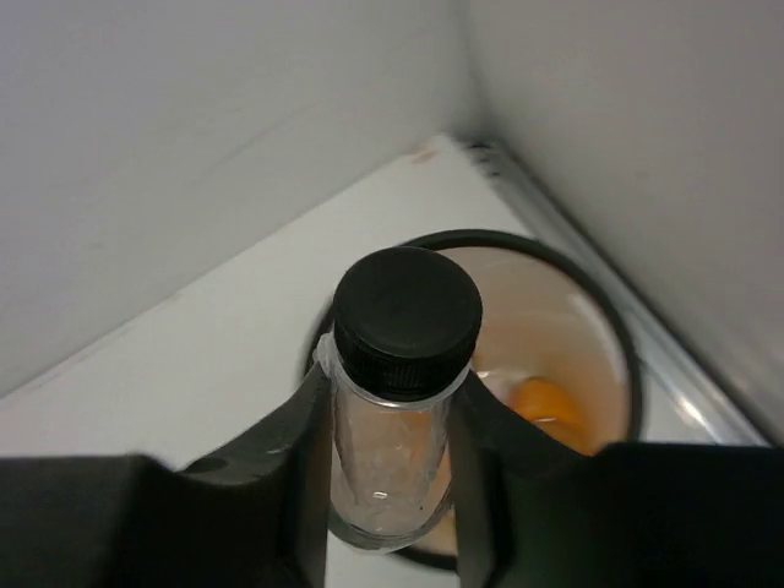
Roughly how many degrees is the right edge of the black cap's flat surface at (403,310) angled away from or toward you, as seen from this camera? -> 3° away from me
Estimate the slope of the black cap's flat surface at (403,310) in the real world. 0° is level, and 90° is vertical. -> 19°
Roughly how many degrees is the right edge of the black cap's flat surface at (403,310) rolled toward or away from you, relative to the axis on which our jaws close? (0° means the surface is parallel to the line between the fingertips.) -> 2° away from me
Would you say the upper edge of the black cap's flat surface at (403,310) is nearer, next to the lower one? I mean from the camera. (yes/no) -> no
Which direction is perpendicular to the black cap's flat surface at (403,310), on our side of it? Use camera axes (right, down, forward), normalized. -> (0.02, -0.59, -0.81)
